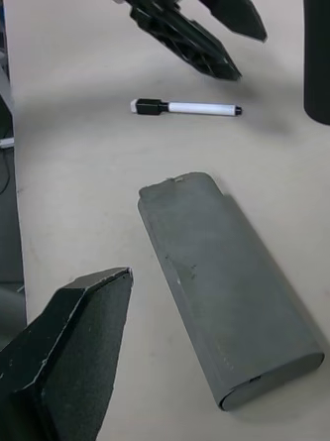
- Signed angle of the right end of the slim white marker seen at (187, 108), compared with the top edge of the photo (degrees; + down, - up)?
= 3
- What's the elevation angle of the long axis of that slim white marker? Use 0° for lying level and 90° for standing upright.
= 1 degree
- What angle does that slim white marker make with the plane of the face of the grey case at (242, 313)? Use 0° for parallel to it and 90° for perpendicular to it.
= 0 degrees
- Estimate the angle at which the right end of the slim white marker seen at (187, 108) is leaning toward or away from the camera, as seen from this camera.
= toward the camera by 19 degrees
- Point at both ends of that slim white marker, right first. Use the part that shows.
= (242, 110) and (131, 105)
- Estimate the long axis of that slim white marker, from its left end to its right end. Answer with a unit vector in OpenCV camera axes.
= (0.93, 0.11, -0.36)
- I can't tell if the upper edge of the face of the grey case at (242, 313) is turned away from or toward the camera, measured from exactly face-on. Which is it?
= away from the camera
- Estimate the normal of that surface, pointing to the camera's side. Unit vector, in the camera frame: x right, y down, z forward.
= (-0.19, -0.70, -0.69)
